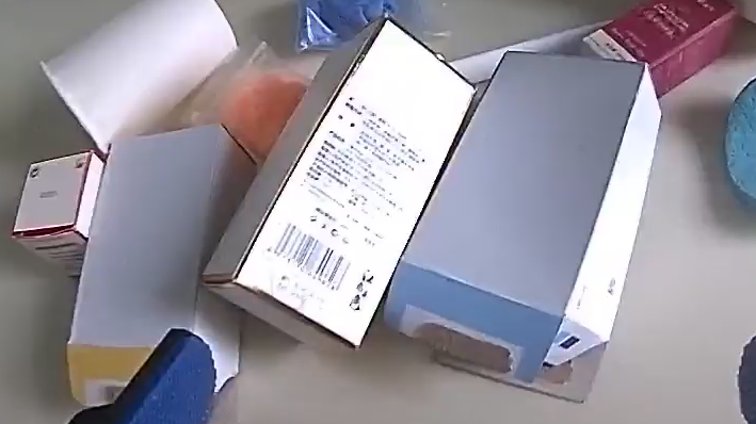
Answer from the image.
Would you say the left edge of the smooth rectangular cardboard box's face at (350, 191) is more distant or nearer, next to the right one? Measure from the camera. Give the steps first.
Normal (right, down, forward): [0.44, -0.11, -0.89]
Result: Nearer

